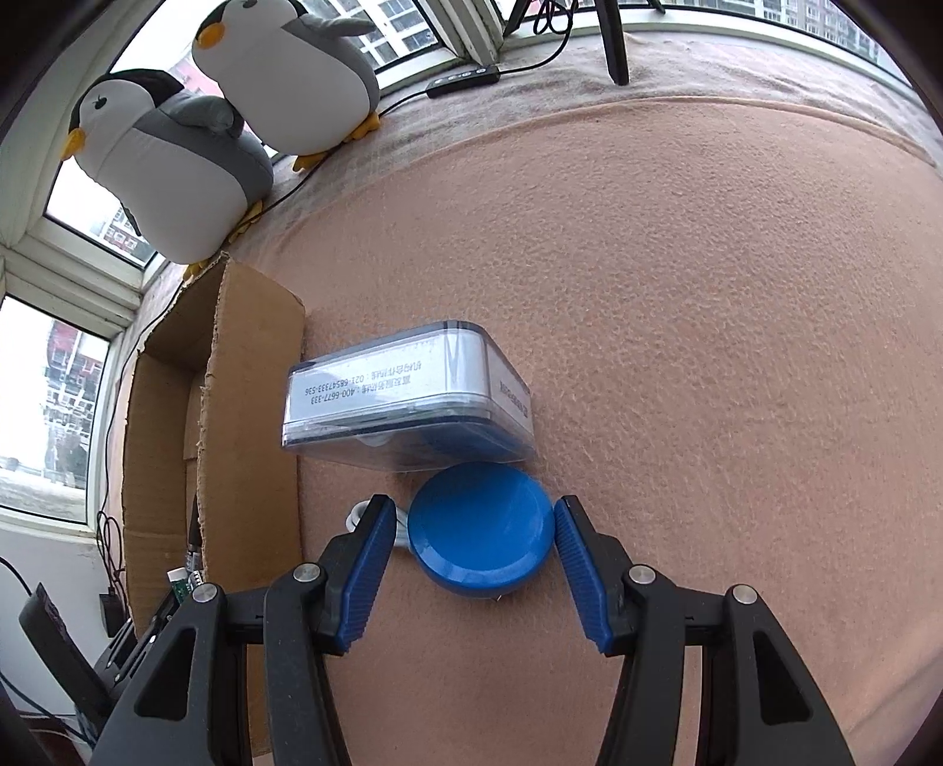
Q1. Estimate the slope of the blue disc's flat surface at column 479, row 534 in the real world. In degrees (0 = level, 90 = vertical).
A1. 24°.

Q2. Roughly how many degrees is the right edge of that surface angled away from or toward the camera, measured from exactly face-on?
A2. 8° toward.

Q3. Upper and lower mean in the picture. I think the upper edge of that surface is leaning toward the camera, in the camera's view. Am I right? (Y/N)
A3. N

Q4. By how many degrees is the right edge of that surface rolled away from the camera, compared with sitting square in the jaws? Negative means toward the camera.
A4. -9

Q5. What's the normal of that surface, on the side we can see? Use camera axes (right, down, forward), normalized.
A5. x=-0.15, y=-0.64, z=-0.75

